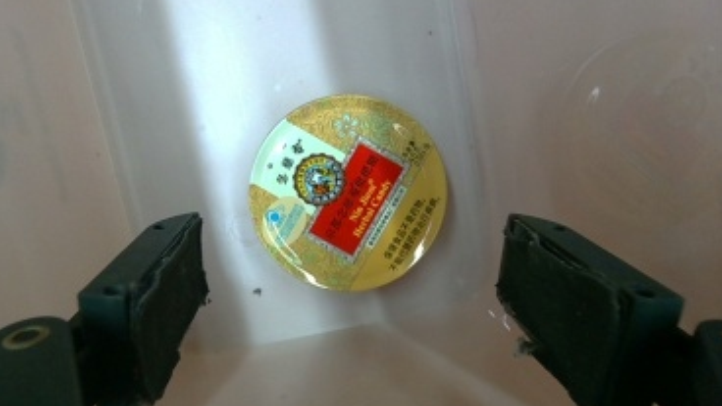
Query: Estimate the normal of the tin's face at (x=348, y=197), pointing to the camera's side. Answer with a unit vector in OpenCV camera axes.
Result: (0.11, 0.10, -0.99)
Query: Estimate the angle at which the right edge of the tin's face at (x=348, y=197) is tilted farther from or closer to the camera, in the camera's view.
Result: Farther by 5°
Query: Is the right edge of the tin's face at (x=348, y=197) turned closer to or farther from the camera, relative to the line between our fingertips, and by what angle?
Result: 0°
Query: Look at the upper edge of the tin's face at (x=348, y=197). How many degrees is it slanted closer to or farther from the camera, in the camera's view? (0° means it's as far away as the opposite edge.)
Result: Closer by 5°
